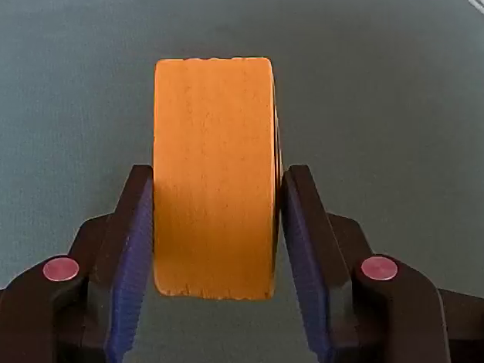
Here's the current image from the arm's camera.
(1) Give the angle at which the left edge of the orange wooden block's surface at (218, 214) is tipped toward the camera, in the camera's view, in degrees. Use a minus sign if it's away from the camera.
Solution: -6
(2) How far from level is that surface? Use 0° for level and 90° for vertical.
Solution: 43°.
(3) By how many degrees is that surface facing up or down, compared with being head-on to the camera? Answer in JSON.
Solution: {"direction": "down", "degrees": 11}
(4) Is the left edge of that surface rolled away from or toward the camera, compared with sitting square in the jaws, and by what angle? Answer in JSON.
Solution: {"direction": "away", "degrees": 6}
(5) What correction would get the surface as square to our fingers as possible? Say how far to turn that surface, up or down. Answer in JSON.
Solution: {"turn": "down", "degrees": 24}
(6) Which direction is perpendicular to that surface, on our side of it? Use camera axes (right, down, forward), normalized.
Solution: x=-0.06, y=0.12, z=-0.99
